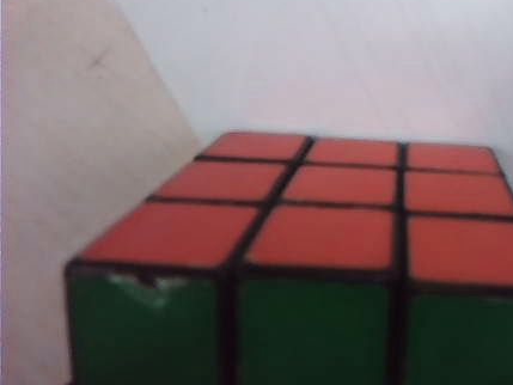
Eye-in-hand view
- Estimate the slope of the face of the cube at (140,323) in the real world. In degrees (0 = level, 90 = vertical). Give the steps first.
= Normal (right, down, forward): [-0.25, 0.39, -0.89]
Up: [-0.26, 0.36, -0.90]
Result: 2 degrees.
